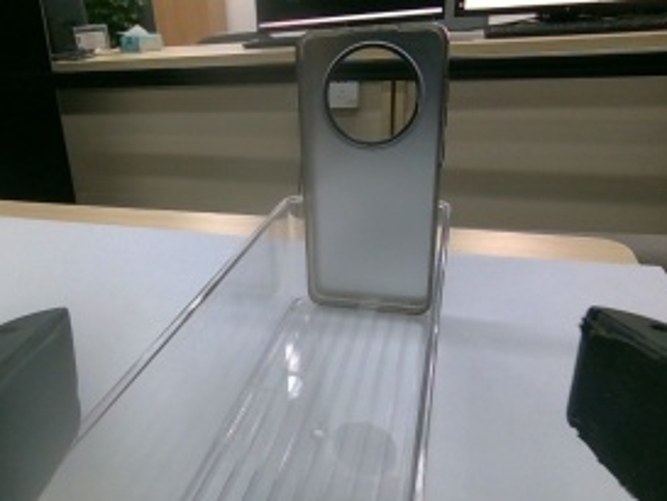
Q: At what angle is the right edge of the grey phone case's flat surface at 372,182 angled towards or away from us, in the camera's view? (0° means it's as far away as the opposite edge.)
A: 8 degrees towards us
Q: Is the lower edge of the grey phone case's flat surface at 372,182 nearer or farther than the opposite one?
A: farther
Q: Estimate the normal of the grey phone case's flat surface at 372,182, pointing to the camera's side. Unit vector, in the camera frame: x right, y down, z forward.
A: (-0.21, 0.41, -0.89)
